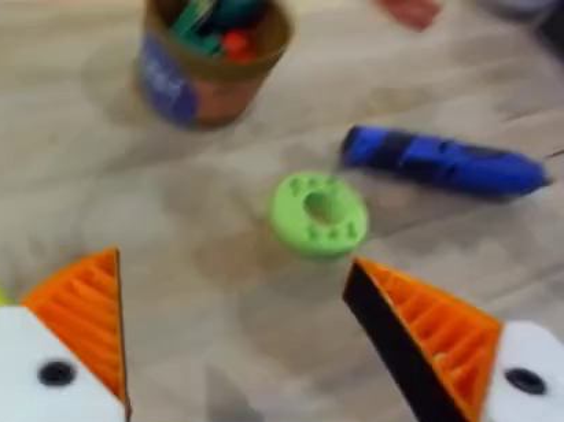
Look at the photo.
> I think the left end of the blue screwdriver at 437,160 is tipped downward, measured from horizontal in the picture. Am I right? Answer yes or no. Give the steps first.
Ends: left 343,141; right 549,183
Result: no
